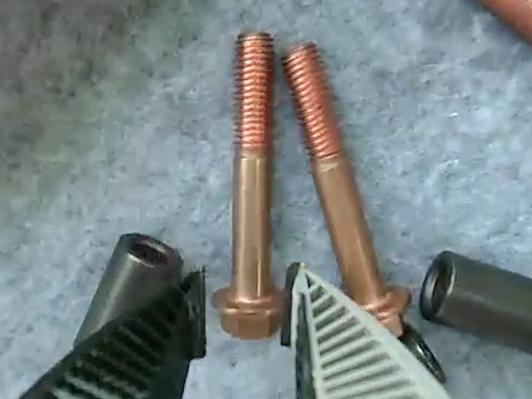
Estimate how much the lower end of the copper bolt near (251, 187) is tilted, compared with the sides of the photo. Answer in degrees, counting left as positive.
1
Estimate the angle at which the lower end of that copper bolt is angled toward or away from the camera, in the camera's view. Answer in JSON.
{"direction": "away", "degrees": 6}
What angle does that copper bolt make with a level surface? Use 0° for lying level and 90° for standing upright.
4 deg
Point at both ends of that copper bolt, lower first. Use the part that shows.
(249, 339) and (254, 33)
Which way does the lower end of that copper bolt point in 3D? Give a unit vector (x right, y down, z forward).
x=-0.02, y=0.99, z=0.12
